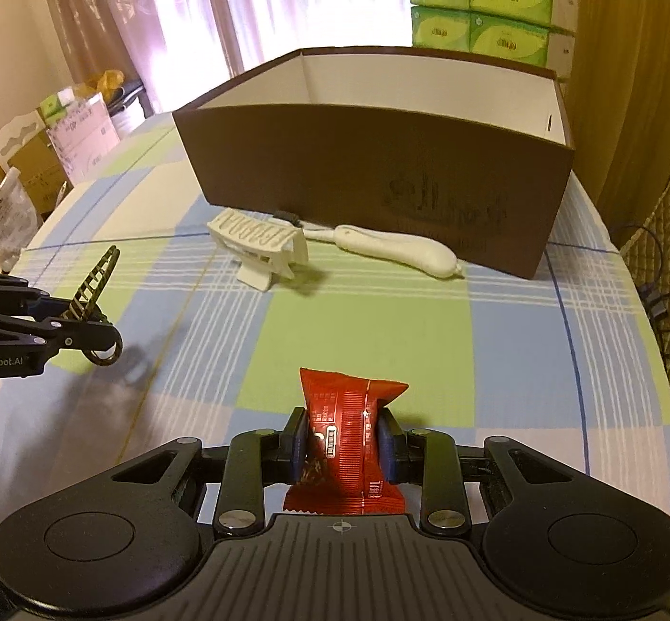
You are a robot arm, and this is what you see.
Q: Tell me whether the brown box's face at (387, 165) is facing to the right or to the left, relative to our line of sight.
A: Left
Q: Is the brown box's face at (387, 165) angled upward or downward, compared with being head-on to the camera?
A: Down
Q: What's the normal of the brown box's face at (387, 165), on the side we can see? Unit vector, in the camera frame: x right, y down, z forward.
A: x=-0.45, y=0.75, z=-0.49
